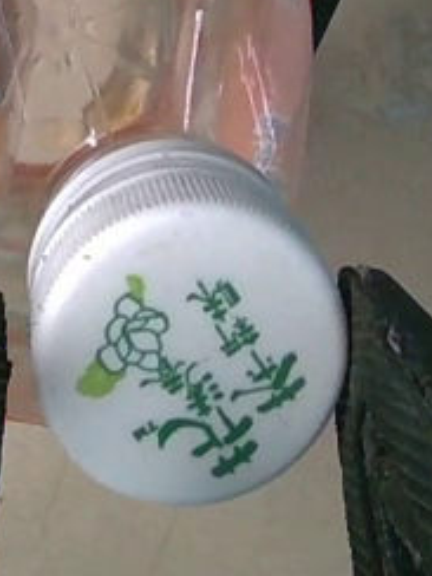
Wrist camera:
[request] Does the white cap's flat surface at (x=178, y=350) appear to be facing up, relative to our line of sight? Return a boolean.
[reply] False
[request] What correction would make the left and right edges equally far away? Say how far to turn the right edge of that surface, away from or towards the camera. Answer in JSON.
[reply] {"turn": "towards", "degrees": 5}
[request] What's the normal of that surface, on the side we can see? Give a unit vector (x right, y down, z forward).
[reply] (0.12, 0.41, -0.90)
